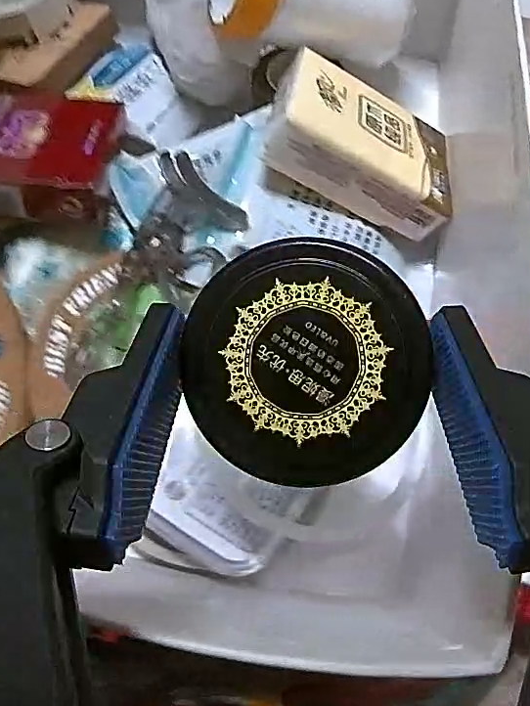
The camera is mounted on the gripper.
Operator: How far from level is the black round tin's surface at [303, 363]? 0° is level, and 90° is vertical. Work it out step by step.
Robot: Normal (right, down, forward): (-0.19, 0.03, -0.98)
Up: (-0.04, -0.25, -0.97)
Result: 19 degrees
